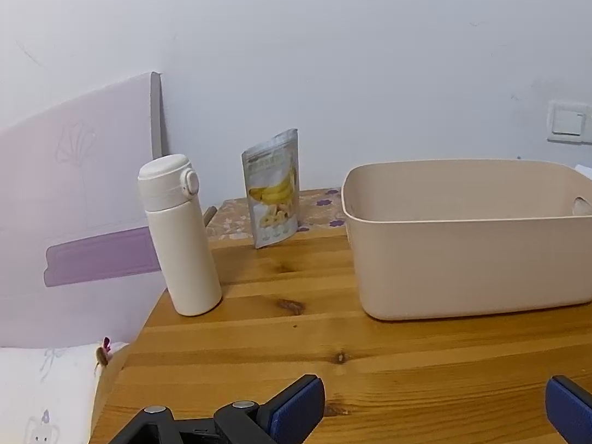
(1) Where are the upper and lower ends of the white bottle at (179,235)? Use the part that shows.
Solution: (163,156) and (201,314)
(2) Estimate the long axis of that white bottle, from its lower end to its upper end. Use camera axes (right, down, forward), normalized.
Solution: [-0.11, -0.91, -0.39]
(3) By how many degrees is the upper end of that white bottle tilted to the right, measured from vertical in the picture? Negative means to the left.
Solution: -13
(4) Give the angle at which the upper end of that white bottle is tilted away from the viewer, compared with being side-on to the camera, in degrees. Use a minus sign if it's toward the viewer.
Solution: -22
